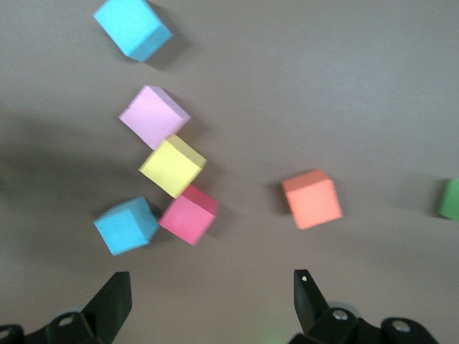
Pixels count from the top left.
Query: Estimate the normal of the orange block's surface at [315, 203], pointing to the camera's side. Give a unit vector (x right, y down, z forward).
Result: [-0.08, 0.24, -0.97]
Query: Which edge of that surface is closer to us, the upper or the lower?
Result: upper
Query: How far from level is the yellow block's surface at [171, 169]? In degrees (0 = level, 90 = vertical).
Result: 1 degree
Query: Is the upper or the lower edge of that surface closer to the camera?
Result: upper
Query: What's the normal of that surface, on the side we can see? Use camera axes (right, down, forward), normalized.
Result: [-0.06, 0.25, -0.97]
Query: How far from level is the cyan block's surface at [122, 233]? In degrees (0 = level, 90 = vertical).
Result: 2 degrees
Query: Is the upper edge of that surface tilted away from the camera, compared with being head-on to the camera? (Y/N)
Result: N
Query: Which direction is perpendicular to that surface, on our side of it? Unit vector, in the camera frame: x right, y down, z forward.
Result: [-0.03, 0.22, -0.98]
